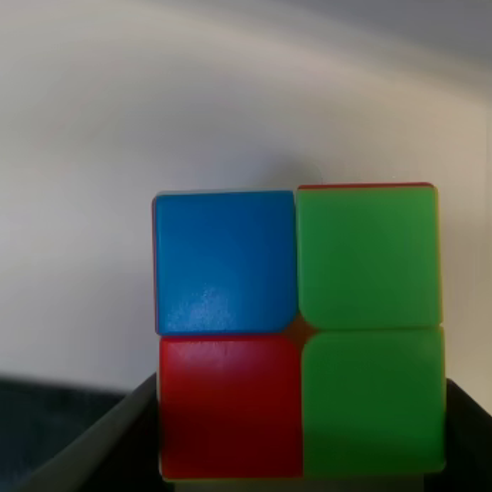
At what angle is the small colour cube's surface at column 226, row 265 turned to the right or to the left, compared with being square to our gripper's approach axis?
to the left by 1°
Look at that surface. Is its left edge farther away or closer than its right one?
farther away
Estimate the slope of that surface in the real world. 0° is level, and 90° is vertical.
21°
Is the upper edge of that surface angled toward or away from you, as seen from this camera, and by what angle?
away from me by 1°
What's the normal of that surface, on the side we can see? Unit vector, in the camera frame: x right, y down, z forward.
(-0.15, -0.06, -0.99)
